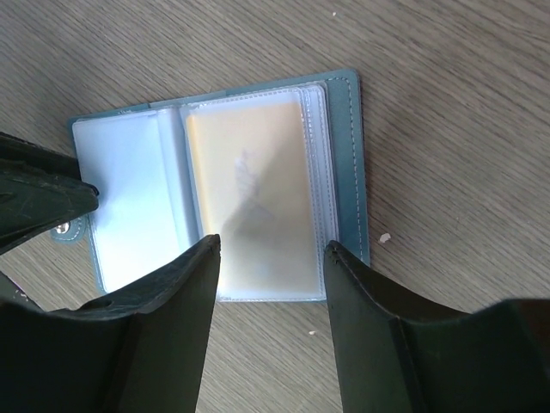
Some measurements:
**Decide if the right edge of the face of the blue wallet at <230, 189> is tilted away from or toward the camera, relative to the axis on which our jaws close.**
Toward

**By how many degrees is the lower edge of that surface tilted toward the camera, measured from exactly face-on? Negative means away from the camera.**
-12

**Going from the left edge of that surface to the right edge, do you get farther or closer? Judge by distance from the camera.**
Closer

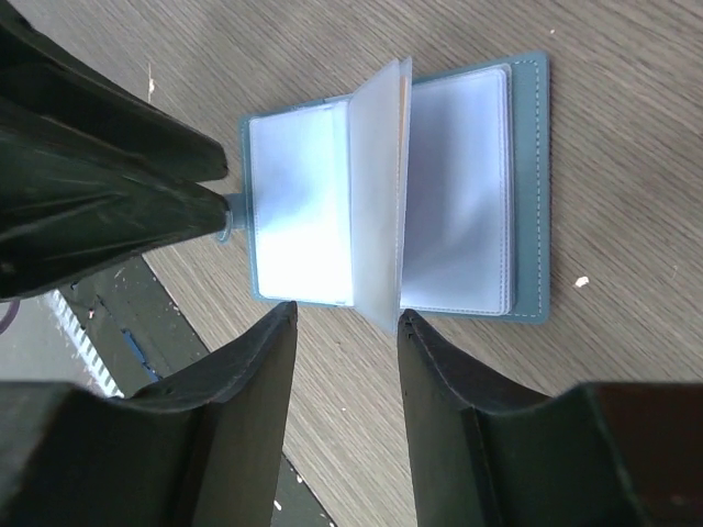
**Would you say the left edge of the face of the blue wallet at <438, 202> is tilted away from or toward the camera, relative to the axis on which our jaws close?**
Away

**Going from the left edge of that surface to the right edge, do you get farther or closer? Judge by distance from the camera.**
Closer

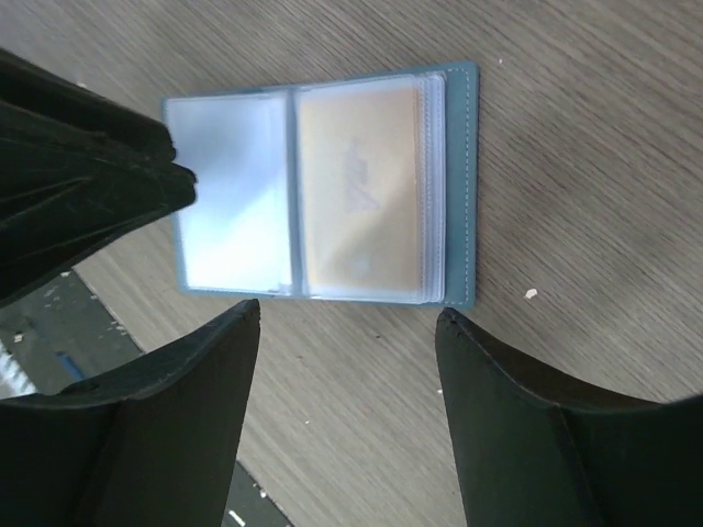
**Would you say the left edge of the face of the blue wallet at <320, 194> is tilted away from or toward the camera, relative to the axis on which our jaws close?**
Away

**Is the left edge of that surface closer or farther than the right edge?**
Farther

